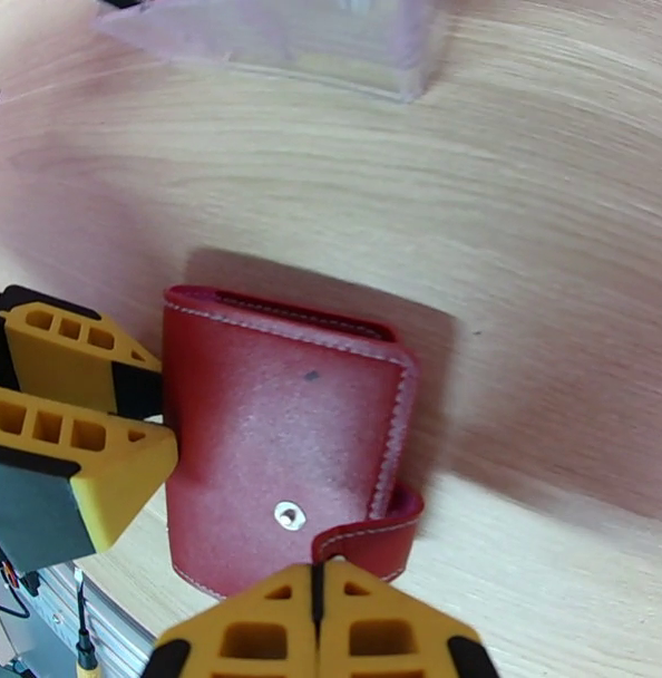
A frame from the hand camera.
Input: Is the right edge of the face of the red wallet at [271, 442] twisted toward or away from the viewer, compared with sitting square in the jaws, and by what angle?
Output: 25° toward the viewer
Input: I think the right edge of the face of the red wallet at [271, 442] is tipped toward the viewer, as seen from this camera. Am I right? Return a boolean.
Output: true
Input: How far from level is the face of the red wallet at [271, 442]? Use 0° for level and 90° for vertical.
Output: 4°
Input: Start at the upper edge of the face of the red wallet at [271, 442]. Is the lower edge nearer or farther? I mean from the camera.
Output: farther
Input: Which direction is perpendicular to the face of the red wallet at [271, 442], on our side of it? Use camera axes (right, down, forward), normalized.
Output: [-0.39, 0.19, -0.90]
